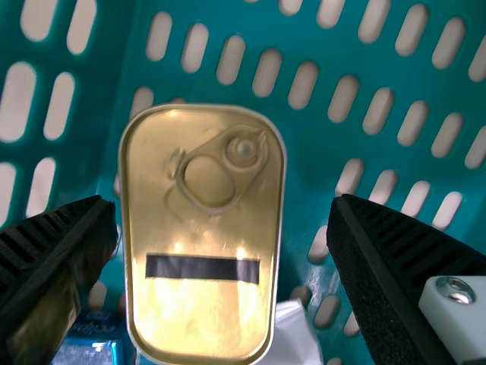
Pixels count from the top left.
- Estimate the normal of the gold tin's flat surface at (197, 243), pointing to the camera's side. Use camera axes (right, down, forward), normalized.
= [-0.05, 0.15, -0.99]
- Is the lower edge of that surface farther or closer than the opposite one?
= Farther
